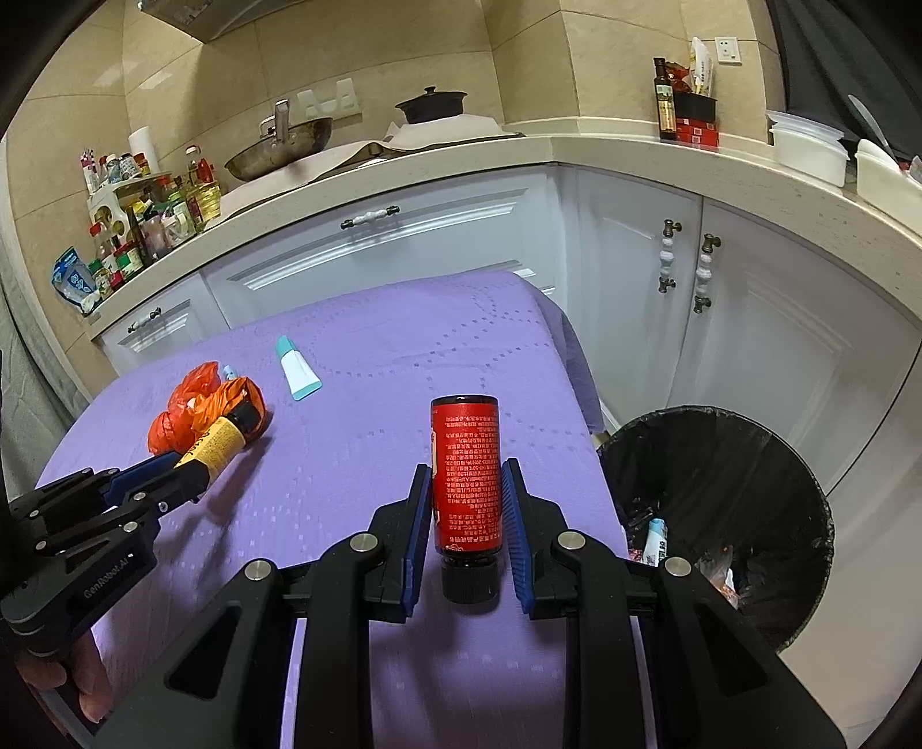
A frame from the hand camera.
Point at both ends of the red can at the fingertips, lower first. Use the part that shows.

(x=472, y=602) and (x=462, y=395)

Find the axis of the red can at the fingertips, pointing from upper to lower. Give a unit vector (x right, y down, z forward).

x=0.04, y=0.98, z=-0.17

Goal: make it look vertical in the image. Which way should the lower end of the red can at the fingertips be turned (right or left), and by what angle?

Turn it left by 3°.

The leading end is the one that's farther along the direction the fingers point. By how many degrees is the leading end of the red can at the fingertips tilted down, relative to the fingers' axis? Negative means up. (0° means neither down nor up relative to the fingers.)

-68

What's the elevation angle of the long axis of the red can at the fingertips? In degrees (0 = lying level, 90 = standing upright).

42°.

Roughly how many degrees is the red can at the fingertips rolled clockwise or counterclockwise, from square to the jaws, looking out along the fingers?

Counterclockwise by 3°.

